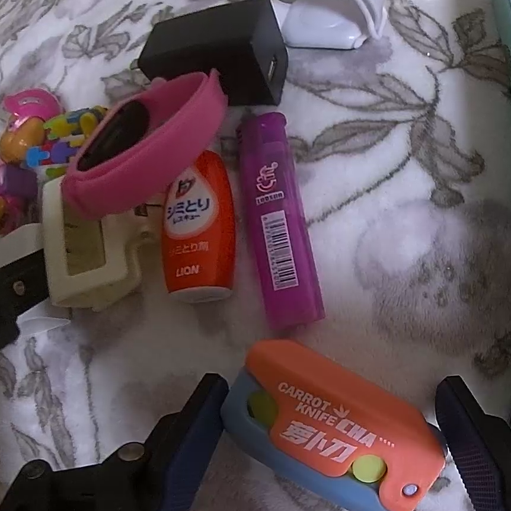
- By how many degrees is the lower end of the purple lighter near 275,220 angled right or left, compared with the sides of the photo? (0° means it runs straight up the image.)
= 11 degrees right
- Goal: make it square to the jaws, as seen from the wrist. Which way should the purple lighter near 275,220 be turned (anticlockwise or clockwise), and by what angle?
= turn it 14 degrees clockwise
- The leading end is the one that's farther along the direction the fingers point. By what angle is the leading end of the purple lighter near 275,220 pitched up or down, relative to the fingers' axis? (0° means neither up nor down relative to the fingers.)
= 67 degrees up
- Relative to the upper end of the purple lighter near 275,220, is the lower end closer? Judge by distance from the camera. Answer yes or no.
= yes
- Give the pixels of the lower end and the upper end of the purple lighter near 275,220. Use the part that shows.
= 297,326 and 256,115
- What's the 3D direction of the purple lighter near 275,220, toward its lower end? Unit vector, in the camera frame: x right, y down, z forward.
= [0.18, 0.95, -0.25]
